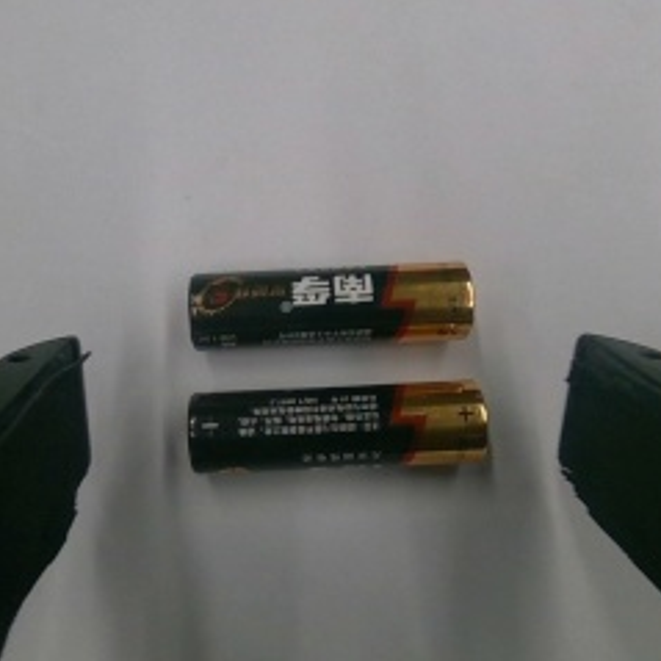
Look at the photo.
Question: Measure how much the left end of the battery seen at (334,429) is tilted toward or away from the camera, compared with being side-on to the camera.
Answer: 6° toward the camera

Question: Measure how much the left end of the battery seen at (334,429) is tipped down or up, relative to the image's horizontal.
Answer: 4° down

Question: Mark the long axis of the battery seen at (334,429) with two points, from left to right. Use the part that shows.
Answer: (189,438) and (486,419)

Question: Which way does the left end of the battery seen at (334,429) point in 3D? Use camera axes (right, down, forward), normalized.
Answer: (-0.99, 0.06, -0.11)

